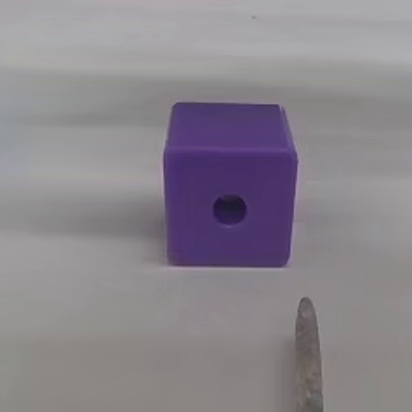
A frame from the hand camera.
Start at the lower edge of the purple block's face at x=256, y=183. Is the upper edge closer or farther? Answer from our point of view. Closer.
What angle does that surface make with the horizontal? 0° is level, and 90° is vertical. 89°.
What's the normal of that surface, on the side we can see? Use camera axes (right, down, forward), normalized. [-0.02, 0.43, -0.90]
